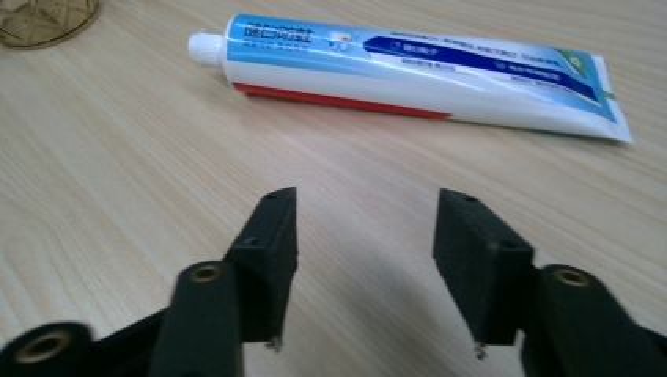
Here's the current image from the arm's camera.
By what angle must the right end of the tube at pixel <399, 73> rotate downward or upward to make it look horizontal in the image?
Turn it 7° up

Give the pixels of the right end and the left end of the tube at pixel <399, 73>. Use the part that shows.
<648, 103> and <189, 48>

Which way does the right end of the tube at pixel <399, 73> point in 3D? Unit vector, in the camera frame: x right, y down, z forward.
x=0.99, y=0.15, z=-0.08

